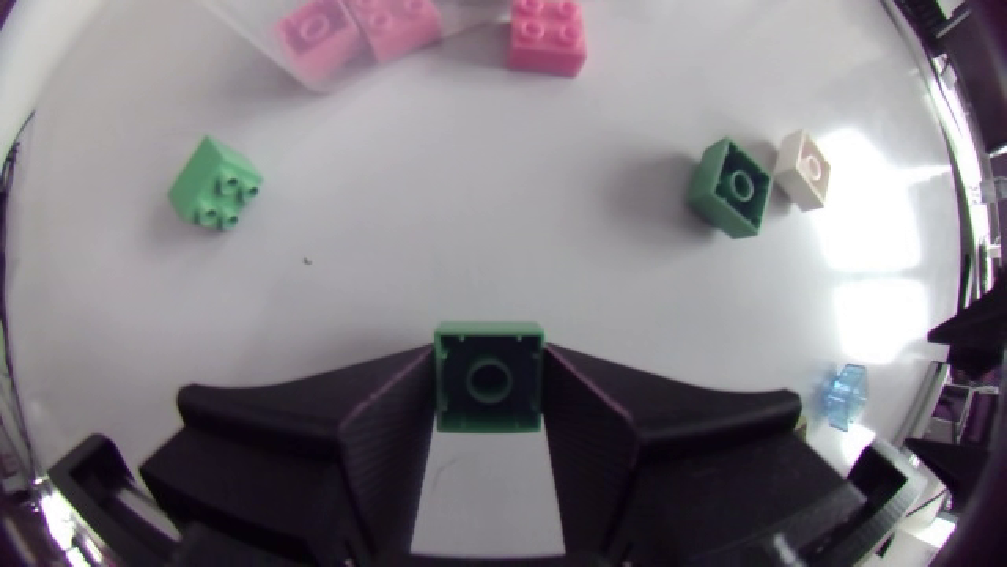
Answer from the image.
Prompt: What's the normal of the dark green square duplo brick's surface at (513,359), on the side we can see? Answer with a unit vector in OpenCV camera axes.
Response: x=0.04, y=0.08, z=-1.00

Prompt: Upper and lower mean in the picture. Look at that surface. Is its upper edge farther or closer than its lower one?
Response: closer

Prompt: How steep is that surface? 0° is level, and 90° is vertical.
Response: 5°

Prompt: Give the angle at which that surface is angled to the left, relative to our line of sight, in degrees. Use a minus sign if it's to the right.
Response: -4

